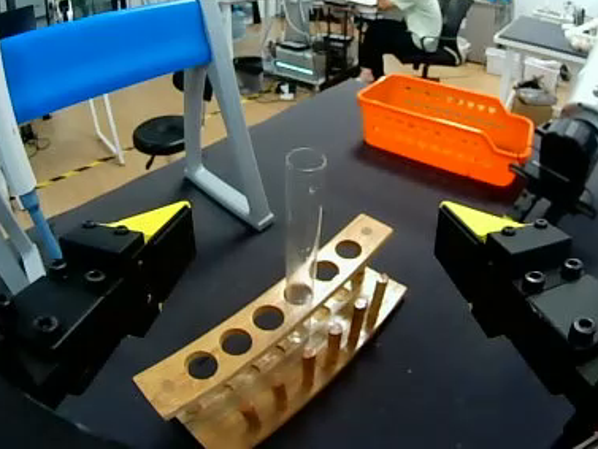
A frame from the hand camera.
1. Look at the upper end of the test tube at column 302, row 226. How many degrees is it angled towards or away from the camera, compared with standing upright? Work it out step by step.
Ends: upper column 307, row 148; lower column 298, row 304
Axis, lower to upper (right, down, forward): x=0.03, y=-0.71, z=-0.71
Up: x=-0.02, y=-0.71, z=-0.70
Result: 1 degree towards.
